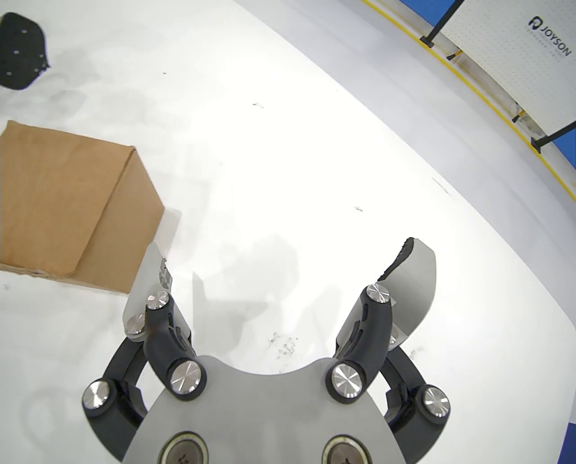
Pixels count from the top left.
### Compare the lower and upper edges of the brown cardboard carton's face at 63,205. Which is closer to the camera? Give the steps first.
Normal (right, down, forward): x=0.27, y=-0.31, z=-0.91
Result: lower

